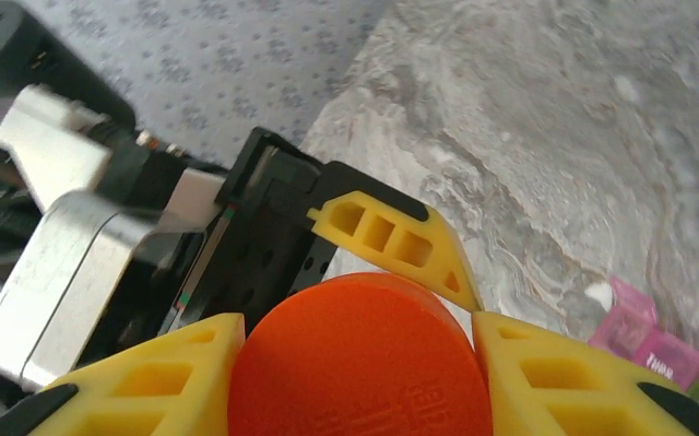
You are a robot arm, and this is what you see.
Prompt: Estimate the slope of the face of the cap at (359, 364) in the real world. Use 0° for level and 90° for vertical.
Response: 43 deg

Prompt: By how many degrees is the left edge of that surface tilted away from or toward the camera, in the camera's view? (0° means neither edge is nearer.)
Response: away by 7 deg

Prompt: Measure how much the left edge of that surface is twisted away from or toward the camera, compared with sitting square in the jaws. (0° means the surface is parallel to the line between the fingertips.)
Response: away by 7 deg

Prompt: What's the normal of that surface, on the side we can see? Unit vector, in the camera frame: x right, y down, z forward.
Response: [-0.14, -0.03, -0.99]

